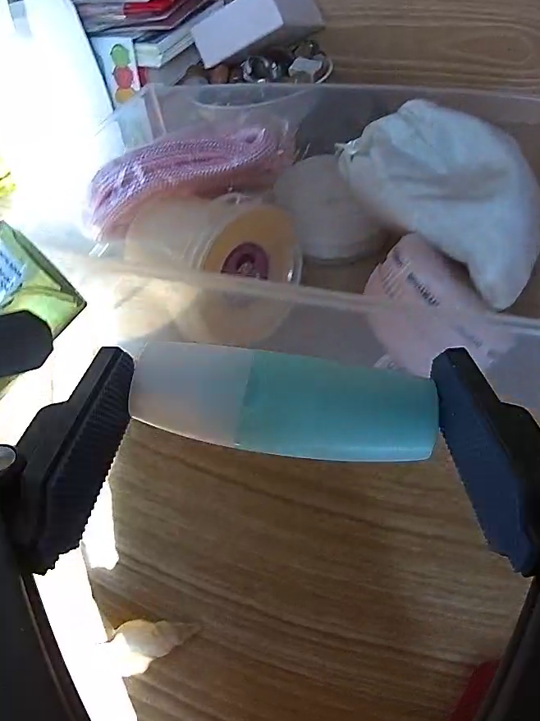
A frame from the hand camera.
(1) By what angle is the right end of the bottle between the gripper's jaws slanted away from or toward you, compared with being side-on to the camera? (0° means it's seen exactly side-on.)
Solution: toward by 5°
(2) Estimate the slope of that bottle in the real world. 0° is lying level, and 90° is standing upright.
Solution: 10°
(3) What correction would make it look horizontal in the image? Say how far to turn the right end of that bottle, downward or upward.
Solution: turn it up by 9°
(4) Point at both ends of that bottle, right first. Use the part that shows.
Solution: (438, 424) and (133, 376)
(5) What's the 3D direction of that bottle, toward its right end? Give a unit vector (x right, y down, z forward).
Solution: (0.98, 0.16, -0.12)
